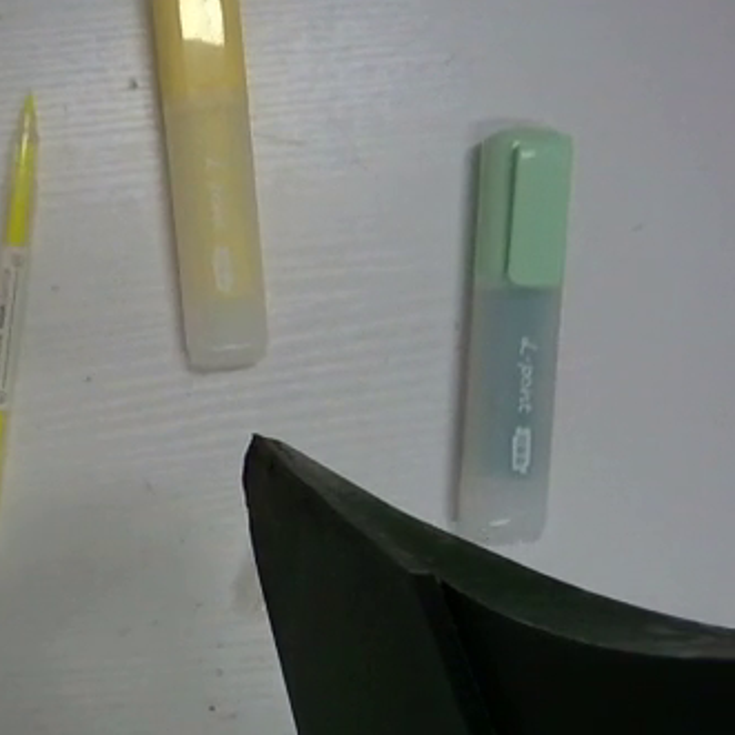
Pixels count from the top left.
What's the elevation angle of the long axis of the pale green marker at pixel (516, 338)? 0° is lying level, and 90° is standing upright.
1 degree
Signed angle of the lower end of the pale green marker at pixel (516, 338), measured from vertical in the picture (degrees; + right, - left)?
-3
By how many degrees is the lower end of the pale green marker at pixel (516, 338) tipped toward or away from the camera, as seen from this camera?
away by 2 degrees
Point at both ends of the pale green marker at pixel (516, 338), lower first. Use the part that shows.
(503, 544) and (527, 129)
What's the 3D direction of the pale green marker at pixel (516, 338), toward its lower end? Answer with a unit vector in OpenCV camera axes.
(-0.05, 1.00, 0.07)
